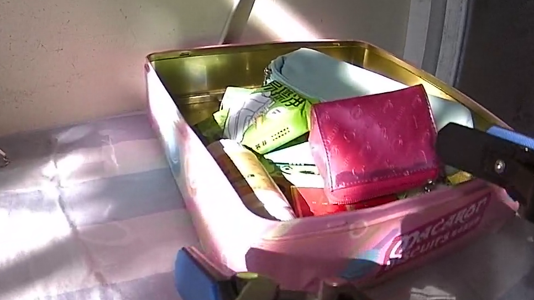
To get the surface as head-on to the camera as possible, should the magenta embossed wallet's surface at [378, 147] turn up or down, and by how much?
turn it 16 deg down
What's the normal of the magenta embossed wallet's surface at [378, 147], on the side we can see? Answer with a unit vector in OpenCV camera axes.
[0.05, -0.26, -0.97]
